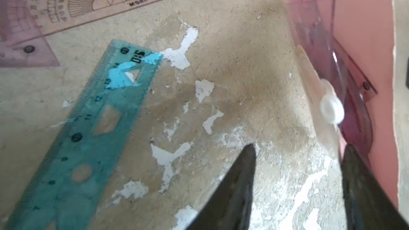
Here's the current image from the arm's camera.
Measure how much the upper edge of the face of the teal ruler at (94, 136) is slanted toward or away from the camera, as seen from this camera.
2° away from the camera
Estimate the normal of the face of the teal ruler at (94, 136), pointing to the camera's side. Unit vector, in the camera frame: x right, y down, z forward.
x=0.14, y=-0.07, z=-0.99
